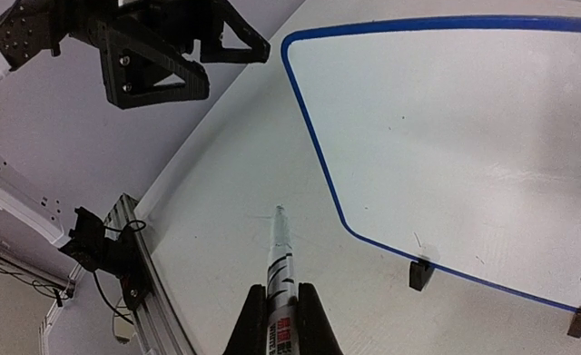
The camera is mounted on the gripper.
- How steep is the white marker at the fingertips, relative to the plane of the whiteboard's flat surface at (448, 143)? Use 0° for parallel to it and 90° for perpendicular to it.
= 41 deg.
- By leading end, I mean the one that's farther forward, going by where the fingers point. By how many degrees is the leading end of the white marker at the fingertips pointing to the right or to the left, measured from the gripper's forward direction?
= 0 deg.
